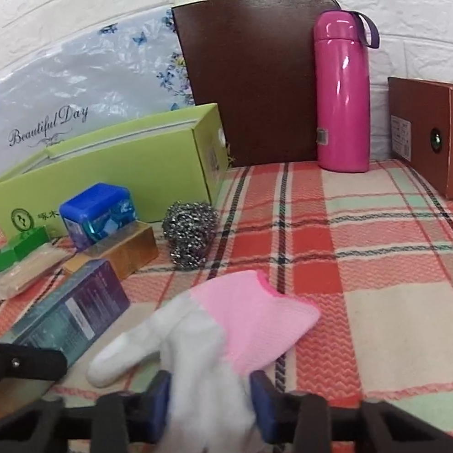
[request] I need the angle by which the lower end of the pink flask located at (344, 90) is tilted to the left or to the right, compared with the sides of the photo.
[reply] 1 degree left.
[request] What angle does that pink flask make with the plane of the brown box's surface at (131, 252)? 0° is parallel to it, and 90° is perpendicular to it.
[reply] 5 degrees.
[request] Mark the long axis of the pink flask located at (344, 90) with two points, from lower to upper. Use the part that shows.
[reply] (340, 171) and (341, 10)
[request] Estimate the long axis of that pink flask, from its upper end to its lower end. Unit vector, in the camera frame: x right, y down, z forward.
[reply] (0.00, 0.95, 0.31)
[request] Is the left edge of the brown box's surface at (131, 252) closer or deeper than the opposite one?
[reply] Closer.
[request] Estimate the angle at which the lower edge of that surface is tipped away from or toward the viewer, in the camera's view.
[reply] 10 degrees away.
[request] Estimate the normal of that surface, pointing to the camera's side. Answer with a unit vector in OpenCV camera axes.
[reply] (0.77, 0.11, -0.63)
